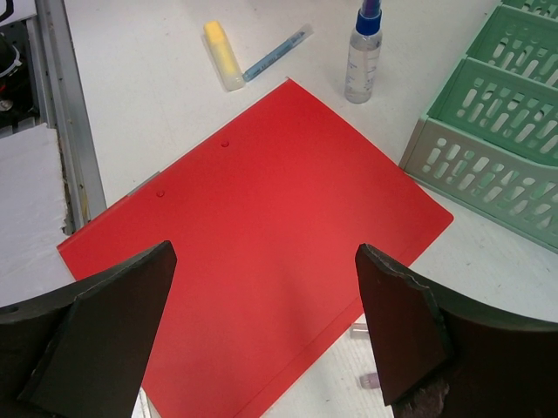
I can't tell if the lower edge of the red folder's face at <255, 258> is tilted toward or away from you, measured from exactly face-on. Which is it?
Toward me.
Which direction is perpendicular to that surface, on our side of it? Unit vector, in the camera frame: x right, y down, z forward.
(-0.05, -0.39, -0.92)
